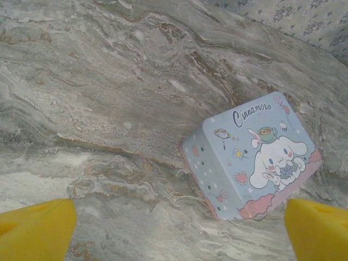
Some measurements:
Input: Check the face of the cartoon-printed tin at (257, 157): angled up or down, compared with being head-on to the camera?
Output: up
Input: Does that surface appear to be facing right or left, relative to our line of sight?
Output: right
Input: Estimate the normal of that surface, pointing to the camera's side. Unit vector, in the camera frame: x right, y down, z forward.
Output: (0.42, -0.37, -0.83)
